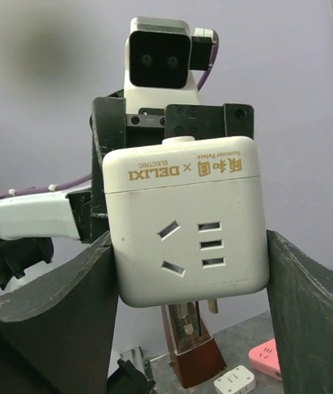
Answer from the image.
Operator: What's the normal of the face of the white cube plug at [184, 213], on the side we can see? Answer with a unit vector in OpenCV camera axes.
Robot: x=-0.05, y=0.05, z=-1.00
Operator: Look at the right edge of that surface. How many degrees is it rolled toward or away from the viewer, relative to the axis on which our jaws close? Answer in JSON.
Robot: {"direction": "away", "degrees": 2}
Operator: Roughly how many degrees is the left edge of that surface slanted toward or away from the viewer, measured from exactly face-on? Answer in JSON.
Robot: {"direction": "none", "degrees": 0}
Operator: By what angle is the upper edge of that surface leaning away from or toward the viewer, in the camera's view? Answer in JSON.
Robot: {"direction": "toward", "degrees": 5}
